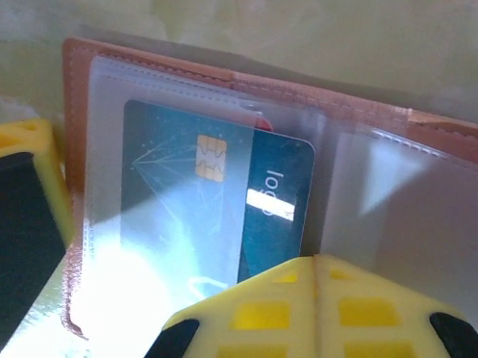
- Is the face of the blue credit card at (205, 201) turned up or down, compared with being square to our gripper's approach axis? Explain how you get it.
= Normal (right, down, forward): x=-0.49, y=0.32, z=-0.81
Fingers: x=0.16, y=-0.54, z=0.83
Result: up
